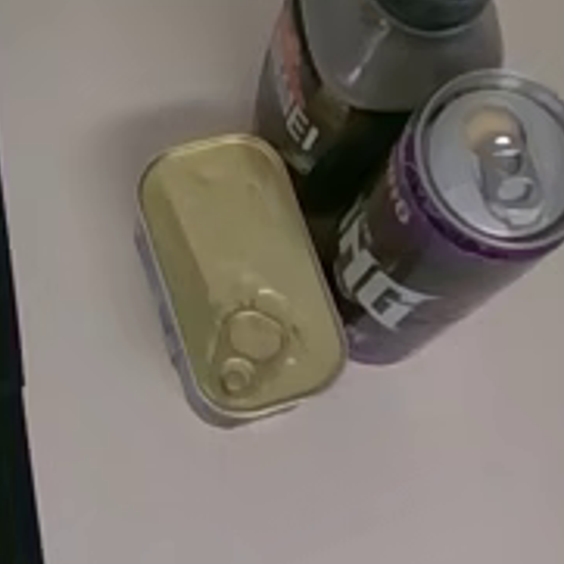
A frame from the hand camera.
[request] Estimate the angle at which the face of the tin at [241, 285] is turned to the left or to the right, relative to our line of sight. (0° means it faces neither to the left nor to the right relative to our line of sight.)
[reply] right by 5 degrees
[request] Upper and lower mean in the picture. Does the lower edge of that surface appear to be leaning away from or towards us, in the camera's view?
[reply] towards
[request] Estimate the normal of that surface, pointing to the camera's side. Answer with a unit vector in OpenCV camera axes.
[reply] x=0.12, y=-0.24, z=-0.96
